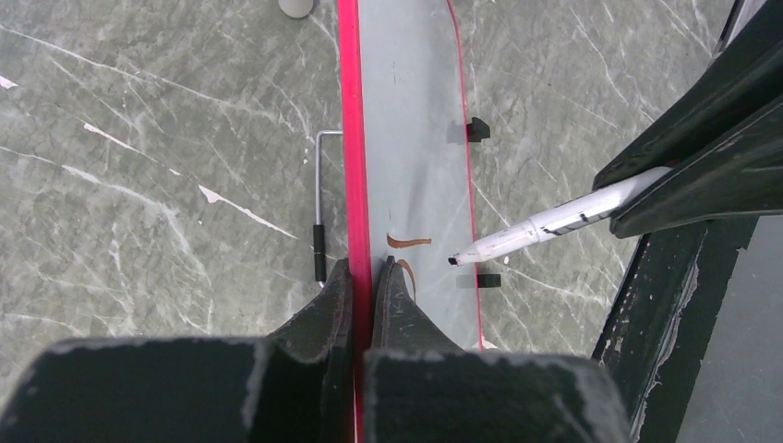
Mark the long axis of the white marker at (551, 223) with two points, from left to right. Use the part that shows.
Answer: (450, 265) and (672, 172)
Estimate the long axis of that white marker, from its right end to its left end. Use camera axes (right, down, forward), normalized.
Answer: x=-0.90, y=0.41, z=0.18
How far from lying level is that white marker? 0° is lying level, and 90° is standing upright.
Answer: 23 degrees
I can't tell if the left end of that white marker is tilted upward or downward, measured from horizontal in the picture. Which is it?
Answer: down
